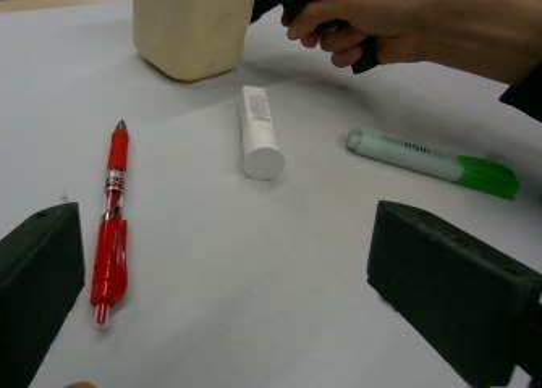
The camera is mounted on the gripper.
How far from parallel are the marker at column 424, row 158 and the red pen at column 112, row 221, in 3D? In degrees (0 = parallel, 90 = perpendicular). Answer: 66°
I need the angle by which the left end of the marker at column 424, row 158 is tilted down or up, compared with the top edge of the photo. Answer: 16° up
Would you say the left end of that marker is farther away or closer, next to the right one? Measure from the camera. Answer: closer
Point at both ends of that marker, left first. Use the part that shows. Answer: column 348, row 136 and column 519, row 186
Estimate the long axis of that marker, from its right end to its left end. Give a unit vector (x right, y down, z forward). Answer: x=-0.95, y=-0.31, z=-0.07
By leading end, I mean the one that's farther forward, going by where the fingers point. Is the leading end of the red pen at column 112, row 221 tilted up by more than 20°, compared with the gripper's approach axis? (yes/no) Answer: yes
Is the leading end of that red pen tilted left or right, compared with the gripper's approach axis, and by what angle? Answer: 7° left
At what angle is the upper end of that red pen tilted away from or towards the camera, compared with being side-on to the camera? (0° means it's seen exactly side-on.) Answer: 42° away from the camera
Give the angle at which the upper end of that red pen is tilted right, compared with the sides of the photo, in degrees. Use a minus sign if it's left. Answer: 4
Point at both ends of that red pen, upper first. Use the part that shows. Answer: column 120, row 120 and column 105, row 327
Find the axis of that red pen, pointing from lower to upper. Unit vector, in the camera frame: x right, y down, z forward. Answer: x=-0.24, y=-0.73, z=0.64
